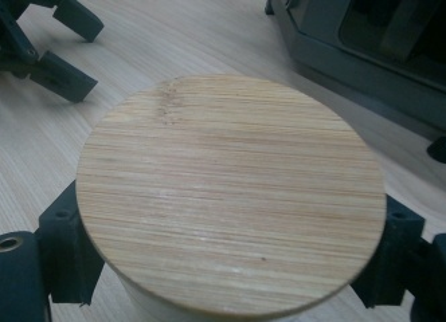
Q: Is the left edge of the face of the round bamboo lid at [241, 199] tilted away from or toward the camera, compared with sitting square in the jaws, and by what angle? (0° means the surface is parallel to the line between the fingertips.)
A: 0°.
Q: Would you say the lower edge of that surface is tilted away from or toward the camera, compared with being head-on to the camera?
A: Toward.
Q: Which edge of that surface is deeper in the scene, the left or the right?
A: Right.
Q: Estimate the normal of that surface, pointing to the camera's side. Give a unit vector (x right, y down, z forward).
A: [0.09, -0.64, -0.76]
